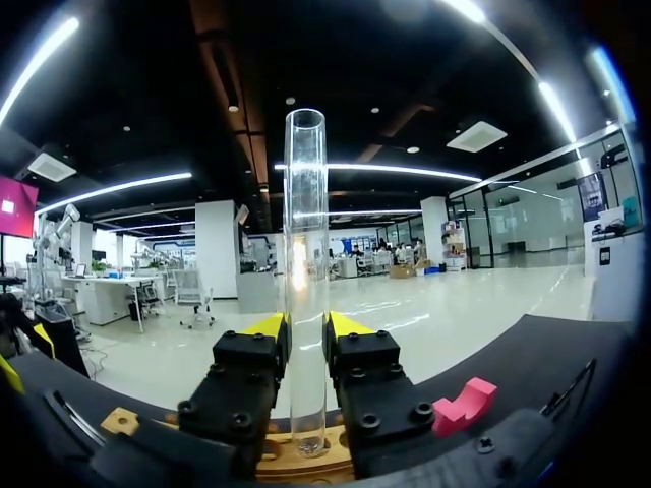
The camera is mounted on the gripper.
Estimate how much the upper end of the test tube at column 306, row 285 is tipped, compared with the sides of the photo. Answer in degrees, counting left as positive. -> 0
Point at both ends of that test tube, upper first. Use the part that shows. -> column 307, row 109 and column 308, row 457
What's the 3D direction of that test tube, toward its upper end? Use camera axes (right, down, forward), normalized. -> [-0.01, -1.00, 0.06]
